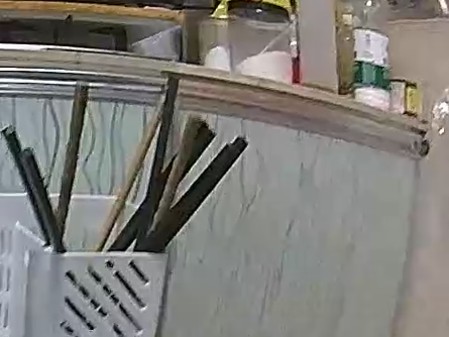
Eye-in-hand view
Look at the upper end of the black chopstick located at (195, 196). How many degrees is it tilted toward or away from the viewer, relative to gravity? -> away by 1°
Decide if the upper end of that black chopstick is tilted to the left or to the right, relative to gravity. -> right
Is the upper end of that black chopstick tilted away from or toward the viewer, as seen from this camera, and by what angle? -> toward by 5°
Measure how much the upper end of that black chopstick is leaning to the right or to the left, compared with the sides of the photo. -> right by 40°
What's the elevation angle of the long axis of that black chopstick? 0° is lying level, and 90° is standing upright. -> 56°
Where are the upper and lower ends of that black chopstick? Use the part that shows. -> (243, 137) and (145, 254)
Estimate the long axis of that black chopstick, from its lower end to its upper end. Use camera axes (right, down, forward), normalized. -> (0.66, -0.75, -0.02)
